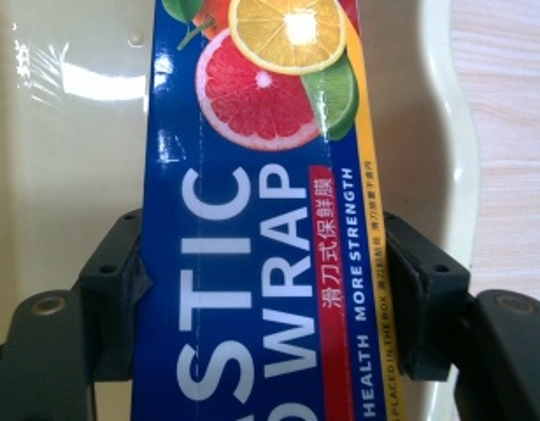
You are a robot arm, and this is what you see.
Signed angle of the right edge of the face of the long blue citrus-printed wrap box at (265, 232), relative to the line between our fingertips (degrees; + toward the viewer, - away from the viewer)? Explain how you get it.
Normal (right, down, forward): (0.14, -0.20, -0.97)
Line between the fingertips: (0.99, 0.00, 0.14)
Result: -1
